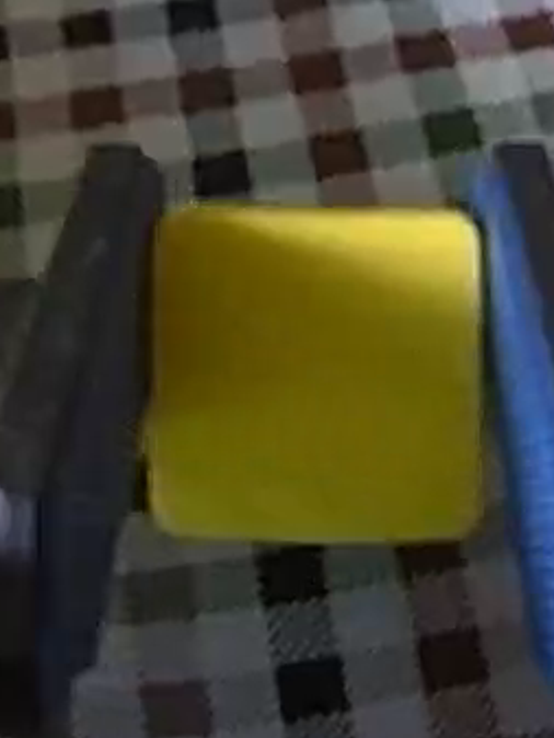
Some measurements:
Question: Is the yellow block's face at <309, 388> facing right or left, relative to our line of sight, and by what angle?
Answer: Left by 4 deg.

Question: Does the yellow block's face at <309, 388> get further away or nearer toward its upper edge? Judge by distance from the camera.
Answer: Nearer.

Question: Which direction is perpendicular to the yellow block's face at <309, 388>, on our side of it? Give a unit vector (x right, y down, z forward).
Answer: [-0.09, 0.28, -0.95]

